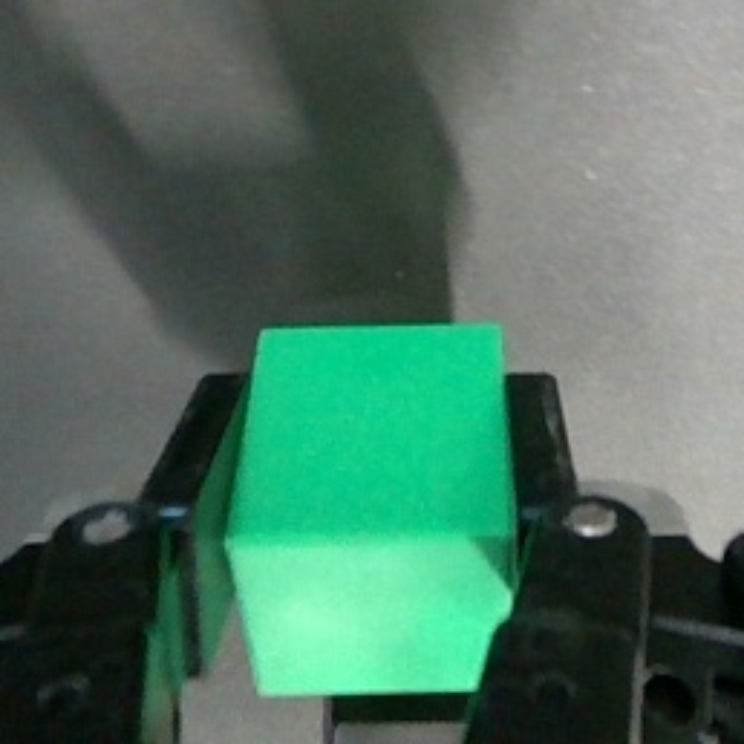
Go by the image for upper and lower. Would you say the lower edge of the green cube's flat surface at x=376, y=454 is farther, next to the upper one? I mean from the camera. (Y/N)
N

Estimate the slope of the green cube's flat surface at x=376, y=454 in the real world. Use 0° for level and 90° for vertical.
86 degrees

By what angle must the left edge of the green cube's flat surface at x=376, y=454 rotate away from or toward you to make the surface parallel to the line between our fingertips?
Turn it 2 degrees away from me

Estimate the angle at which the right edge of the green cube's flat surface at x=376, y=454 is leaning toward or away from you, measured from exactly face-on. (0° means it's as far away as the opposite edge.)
2 degrees toward me

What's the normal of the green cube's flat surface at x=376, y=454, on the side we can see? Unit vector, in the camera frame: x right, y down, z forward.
x=-0.03, y=-0.63, z=-0.77

